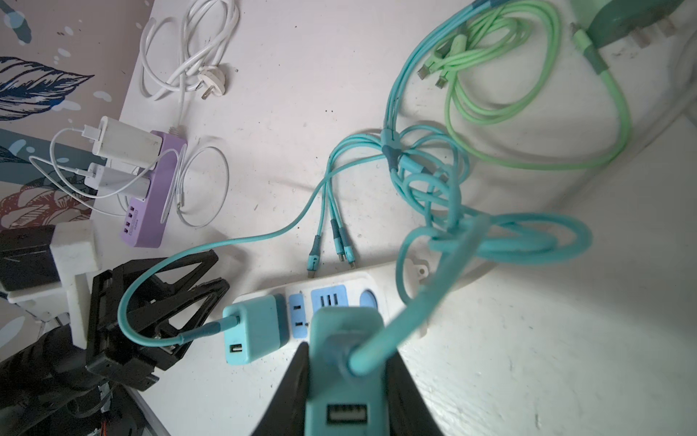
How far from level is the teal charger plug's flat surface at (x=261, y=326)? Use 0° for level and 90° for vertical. 85 degrees
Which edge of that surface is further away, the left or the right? the right edge
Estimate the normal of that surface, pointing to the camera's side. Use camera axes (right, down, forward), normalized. [0.86, -0.16, -0.49]
